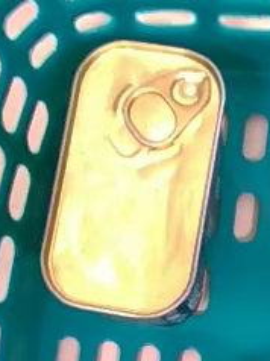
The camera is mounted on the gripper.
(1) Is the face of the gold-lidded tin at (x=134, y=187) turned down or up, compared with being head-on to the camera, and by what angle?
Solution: up by 20 deg
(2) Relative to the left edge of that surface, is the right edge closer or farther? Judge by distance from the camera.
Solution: closer
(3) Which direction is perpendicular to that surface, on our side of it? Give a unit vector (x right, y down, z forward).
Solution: [-0.13, -0.35, -0.93]
